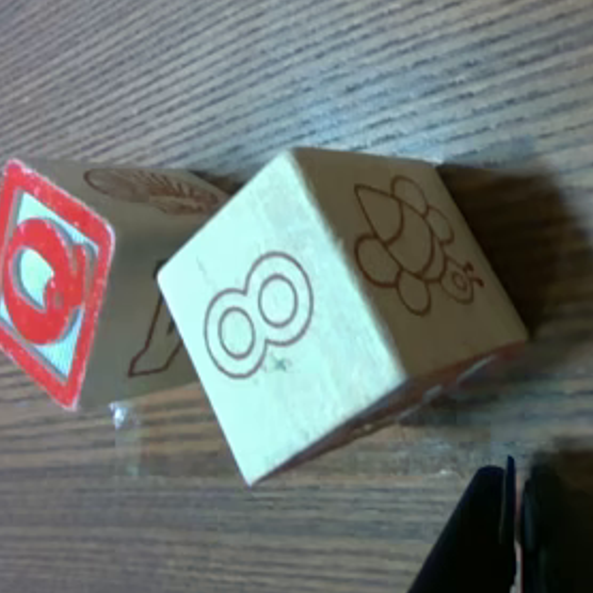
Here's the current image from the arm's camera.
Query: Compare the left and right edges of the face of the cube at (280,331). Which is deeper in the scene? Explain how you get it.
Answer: Normal (right, down, forward): [-0.66, 0.11, -0.74]
Result: left
